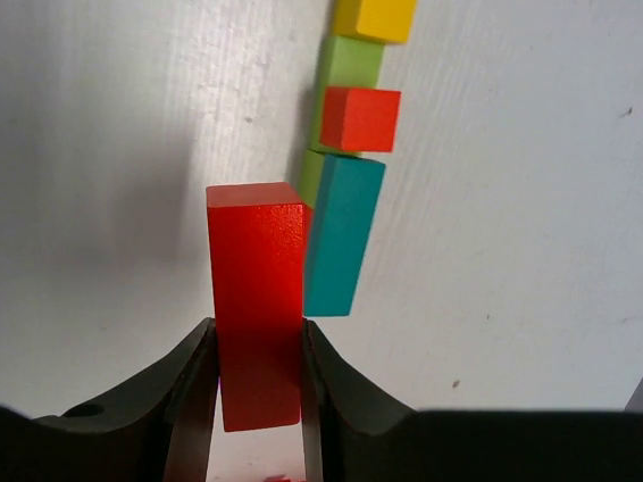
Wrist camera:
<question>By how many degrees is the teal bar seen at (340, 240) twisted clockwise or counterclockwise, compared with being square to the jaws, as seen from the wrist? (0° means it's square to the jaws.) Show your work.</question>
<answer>Ends: upper (359, 158); lower (321, 319)
Axis, lower to upper (right, down, forward): [0.21, -0.95, -0.25]
Fingers: [-0.05, -0.72, 0.69]
Result: CW by 12 degrees.</answer>
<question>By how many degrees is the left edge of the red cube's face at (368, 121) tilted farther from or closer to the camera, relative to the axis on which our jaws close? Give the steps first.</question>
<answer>Normal (right, down, forward): [0.37, 0.30, -0.88]
Line between the fingertips: [1.00, 0.01, 0.09]
Result: Closer by 17 degrees.</answer>
